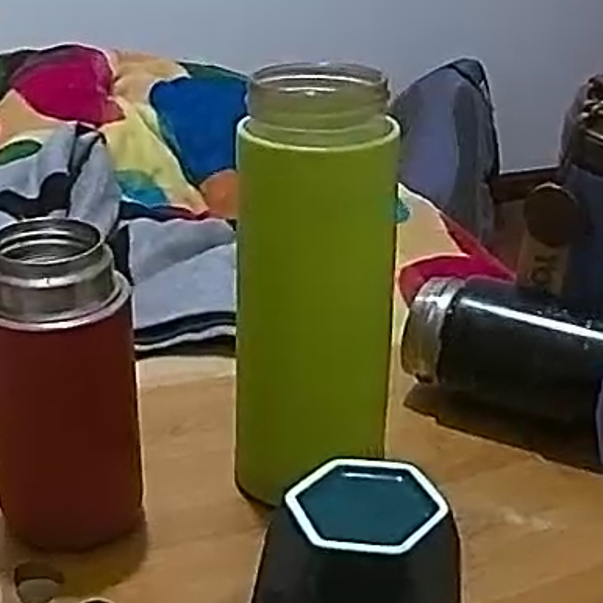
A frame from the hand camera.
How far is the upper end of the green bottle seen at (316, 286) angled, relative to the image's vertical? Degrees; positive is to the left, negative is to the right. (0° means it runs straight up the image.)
-1

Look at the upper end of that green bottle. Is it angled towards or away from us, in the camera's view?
Towards us

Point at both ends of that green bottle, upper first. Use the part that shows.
(317, 64) and (310, 507)

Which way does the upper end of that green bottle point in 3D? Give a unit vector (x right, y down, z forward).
[0.01, -0.90, -0.43]

